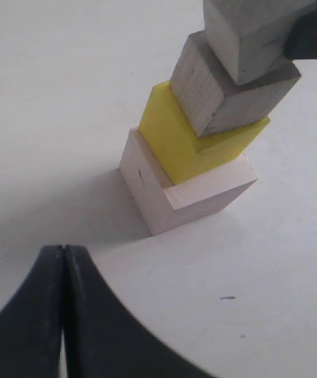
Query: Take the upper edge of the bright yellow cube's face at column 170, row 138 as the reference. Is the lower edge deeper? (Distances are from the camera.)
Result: Yes
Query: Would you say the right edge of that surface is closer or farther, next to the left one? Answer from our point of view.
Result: Closer
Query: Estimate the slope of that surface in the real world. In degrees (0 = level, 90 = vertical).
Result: 90 deg
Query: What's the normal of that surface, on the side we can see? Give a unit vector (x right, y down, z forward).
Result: x=-0.84, y=0.39, z=-0.39
